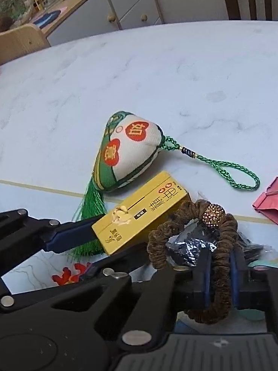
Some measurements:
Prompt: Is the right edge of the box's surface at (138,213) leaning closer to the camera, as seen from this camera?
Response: Yep.

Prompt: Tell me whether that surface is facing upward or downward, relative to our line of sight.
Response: Up.

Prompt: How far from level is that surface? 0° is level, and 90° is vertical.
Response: 2 degrees.

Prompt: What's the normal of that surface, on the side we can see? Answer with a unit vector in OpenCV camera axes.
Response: [-0.35, -0.52, -0.78]

